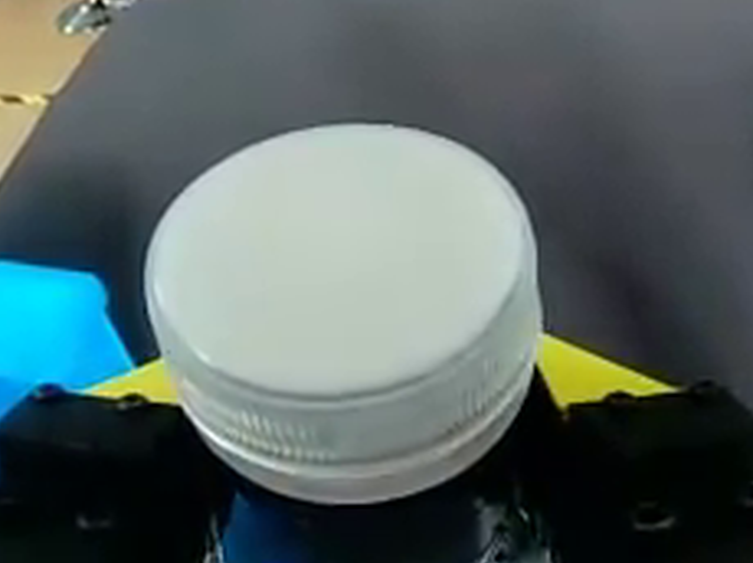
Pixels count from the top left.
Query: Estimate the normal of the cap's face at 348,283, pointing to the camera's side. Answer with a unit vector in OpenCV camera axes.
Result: x=-0.06, y=-0.52, z=-0.85
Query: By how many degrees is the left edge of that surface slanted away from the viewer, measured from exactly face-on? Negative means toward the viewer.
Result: 6
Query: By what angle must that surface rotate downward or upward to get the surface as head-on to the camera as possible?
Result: turn it 31° down
